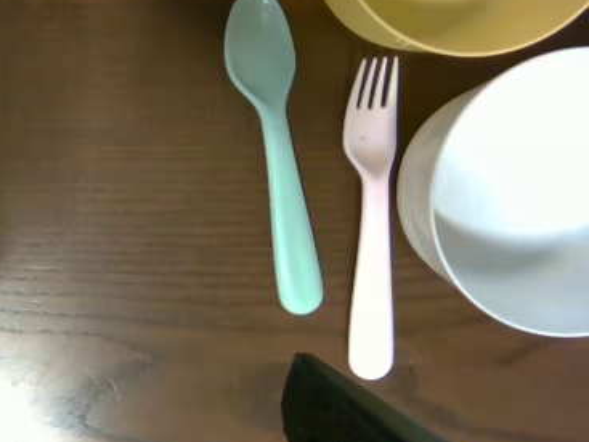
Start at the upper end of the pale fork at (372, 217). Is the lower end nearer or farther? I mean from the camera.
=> Farther
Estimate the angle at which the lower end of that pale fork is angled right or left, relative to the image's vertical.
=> 1° right
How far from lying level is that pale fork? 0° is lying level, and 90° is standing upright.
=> 0°
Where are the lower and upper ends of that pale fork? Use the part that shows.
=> (374, 381) and (369, 56)
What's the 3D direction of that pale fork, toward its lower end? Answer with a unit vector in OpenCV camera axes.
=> (0.02, 0.99, 0.14)
